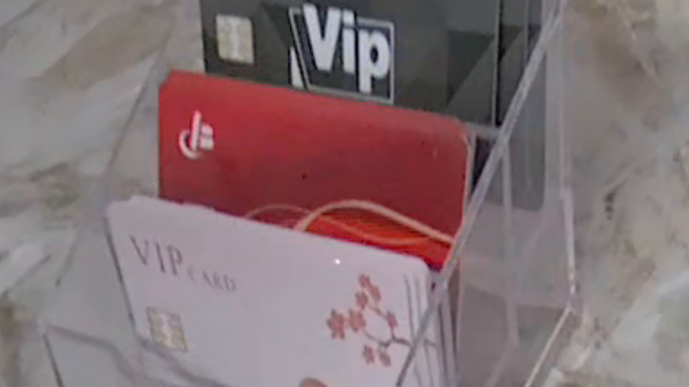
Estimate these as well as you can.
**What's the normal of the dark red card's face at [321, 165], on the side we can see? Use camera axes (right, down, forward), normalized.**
[-0.57, -0.07, -0.82]

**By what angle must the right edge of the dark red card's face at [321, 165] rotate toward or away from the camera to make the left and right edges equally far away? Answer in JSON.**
{"turn": "away", "degrees": 36}

